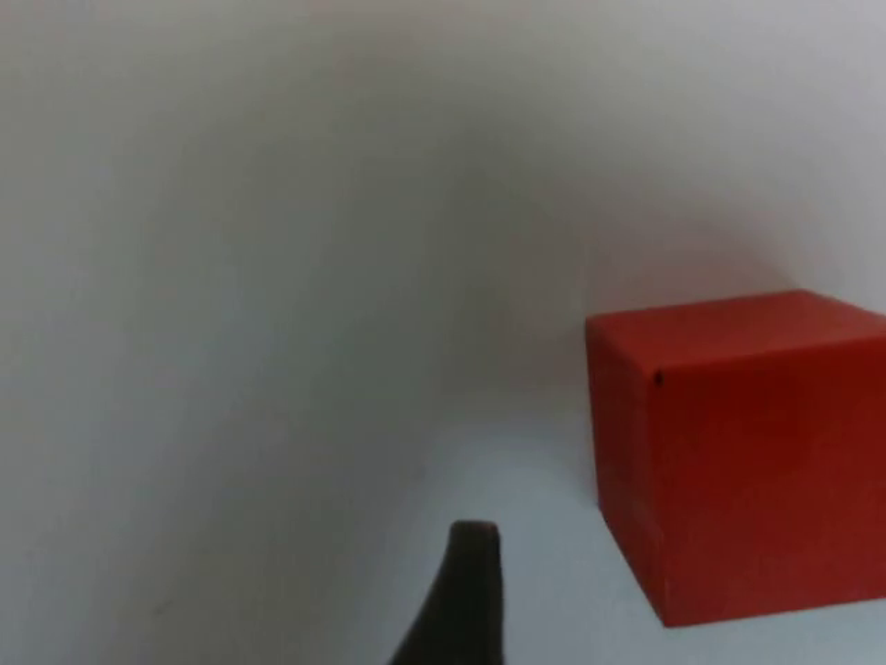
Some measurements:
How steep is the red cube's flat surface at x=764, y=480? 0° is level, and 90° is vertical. 2 degrees
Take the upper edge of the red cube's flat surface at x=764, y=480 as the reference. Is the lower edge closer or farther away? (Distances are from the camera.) farther away
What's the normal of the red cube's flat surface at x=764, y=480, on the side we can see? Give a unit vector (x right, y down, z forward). [0.03, 0.15, -0.99]
